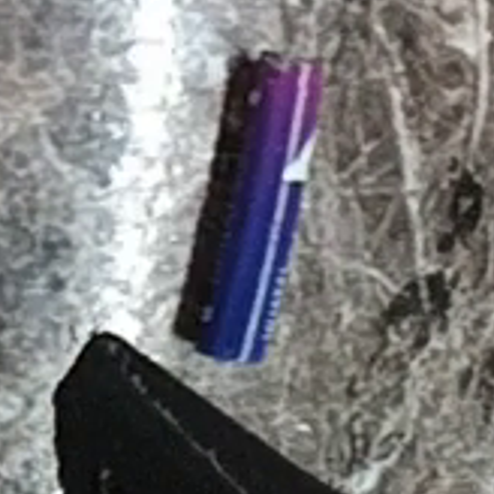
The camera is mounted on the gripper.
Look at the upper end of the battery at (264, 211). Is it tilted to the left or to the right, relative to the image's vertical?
Right.

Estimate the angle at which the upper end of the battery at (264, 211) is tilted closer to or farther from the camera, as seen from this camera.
Closer by 2 degrees.

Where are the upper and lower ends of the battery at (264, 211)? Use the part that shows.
(289, 59) and (230, 361)

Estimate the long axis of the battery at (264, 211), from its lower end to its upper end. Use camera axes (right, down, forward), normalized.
(0.18, -0.98, -0.07)

